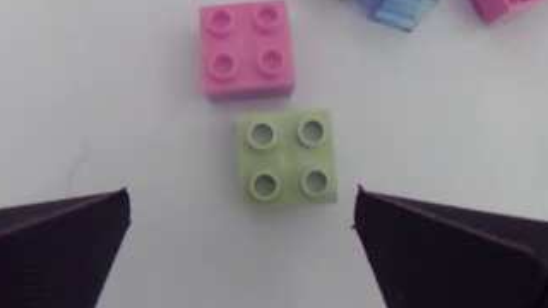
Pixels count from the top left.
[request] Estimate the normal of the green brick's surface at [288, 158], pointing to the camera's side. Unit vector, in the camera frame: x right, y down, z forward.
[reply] x=0.03, y=0.00, z=-1.00
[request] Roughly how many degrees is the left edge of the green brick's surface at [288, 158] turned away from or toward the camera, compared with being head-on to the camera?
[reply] Toward by 4°.
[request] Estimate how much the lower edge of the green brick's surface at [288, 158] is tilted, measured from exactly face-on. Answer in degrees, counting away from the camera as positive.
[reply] 1
